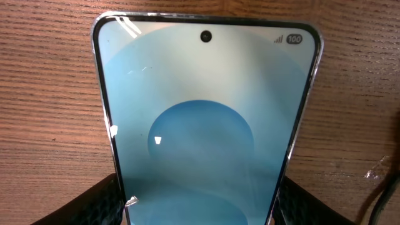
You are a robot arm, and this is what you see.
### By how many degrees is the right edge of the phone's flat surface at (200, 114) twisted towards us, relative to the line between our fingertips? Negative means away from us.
0

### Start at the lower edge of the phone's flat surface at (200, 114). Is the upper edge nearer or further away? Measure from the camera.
nearer

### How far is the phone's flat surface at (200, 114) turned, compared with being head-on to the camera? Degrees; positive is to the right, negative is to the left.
-1

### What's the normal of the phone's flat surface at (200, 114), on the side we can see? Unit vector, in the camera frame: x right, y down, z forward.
x=-0.01, y=0.43, z=-0.90

